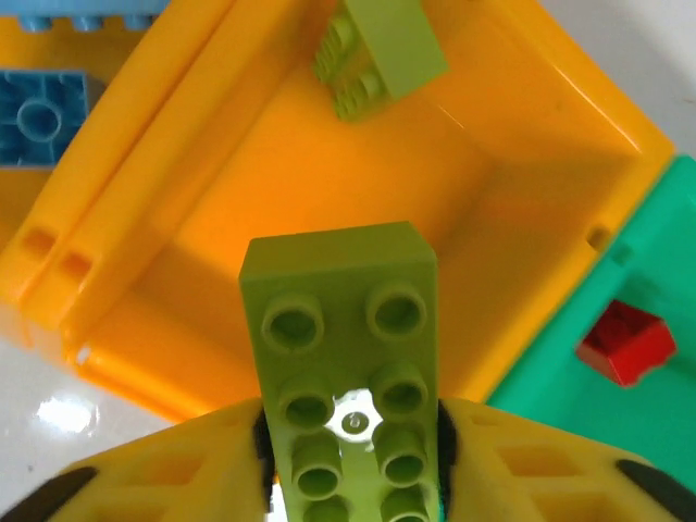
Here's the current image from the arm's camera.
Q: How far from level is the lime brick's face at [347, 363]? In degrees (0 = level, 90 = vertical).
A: 9 deg
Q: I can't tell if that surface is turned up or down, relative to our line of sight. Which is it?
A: Down
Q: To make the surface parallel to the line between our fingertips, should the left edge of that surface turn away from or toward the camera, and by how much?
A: Turn it away from the camera by 5 deg
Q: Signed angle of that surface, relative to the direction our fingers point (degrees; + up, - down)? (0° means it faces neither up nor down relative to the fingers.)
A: 7
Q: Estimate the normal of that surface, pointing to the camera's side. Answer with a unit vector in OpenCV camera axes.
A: (0.07, 0.31, -0.95)
